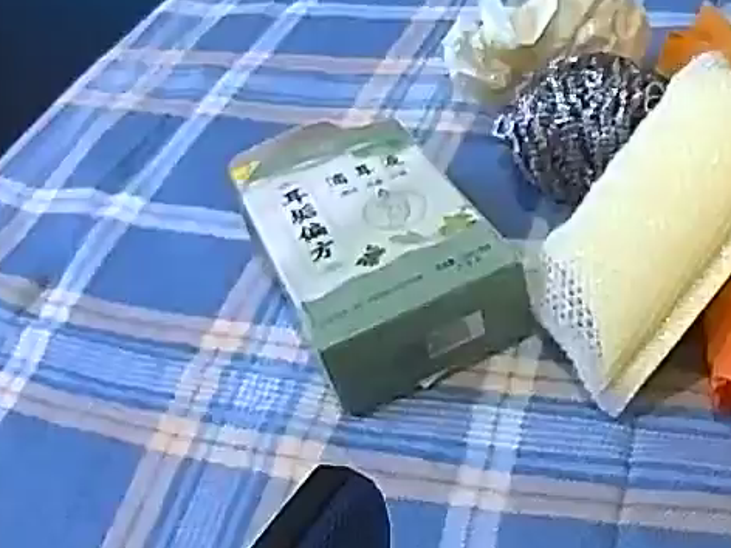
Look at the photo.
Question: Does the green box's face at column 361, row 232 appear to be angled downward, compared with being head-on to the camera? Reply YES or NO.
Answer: NO

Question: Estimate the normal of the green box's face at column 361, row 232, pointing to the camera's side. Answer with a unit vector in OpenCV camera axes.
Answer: [-0.19, -0.73, -0.65]

